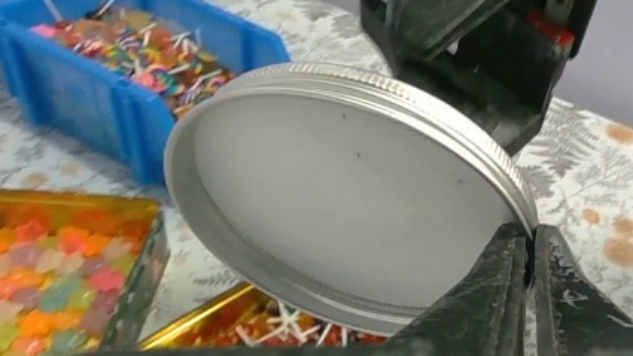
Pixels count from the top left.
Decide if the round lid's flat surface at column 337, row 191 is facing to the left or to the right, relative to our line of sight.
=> left
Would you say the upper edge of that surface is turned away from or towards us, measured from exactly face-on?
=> towards
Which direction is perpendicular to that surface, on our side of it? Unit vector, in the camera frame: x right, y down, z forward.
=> [-0.31, 0.73, -0.61]
